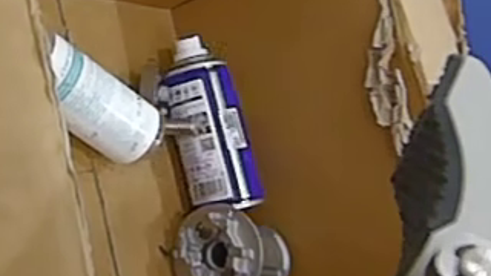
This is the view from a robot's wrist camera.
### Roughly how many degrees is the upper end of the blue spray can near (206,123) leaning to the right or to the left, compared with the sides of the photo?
left by 16 degrees

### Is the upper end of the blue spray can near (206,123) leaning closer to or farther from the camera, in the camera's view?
farther

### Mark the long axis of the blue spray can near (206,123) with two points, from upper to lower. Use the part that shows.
(182,38) and (232,211)

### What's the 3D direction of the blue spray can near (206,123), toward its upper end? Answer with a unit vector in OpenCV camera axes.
(-0.27, -0.95, 0.13)

